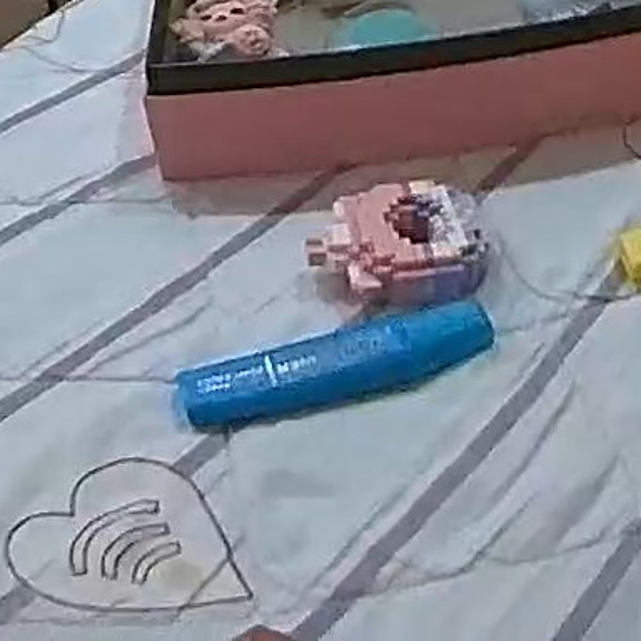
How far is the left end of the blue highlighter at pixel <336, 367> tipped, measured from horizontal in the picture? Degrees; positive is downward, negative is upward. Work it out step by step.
Ends: left <179, 404>; right <489, 319>
Result: 15
